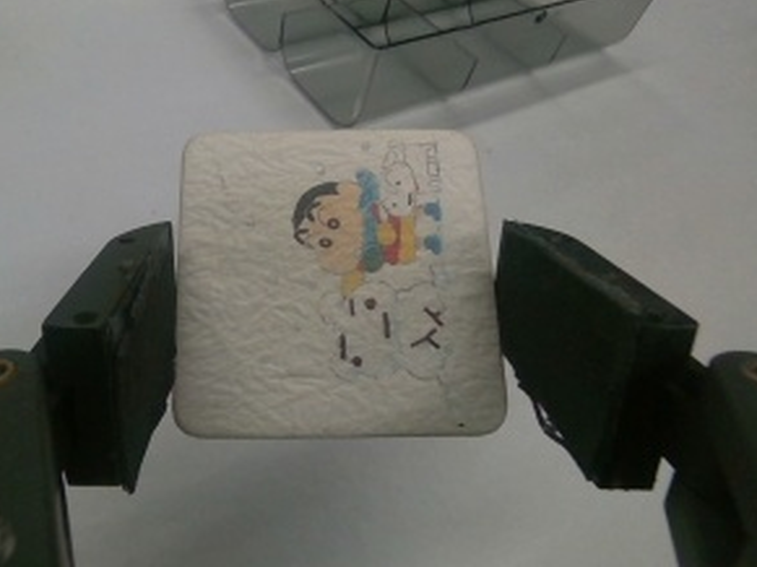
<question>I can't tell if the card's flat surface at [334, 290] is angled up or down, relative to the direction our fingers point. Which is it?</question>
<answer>up</answer>
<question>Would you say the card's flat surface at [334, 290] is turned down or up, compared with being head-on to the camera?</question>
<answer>up</answer>
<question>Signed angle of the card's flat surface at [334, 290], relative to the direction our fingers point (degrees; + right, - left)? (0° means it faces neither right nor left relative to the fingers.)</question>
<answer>-1</answer>
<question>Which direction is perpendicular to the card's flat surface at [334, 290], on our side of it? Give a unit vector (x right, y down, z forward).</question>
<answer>[0.16, -0.22, -0.96]</answer>
